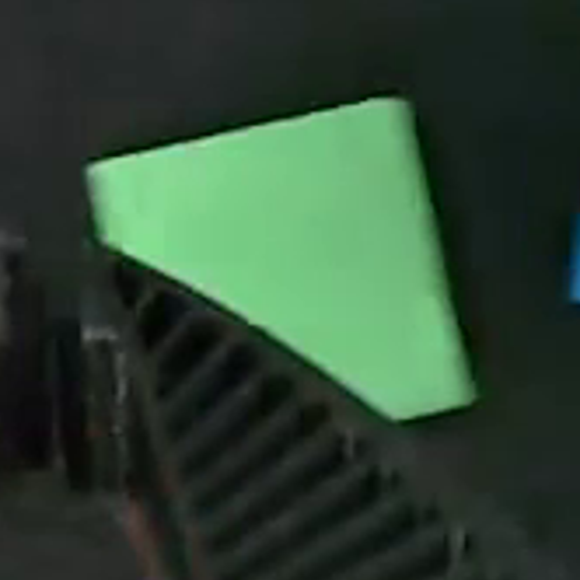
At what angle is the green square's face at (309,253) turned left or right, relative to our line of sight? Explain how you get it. Normal (right, down, forward): (0.12, -0.07, -0.99)
Result: Right by 8 degrees.
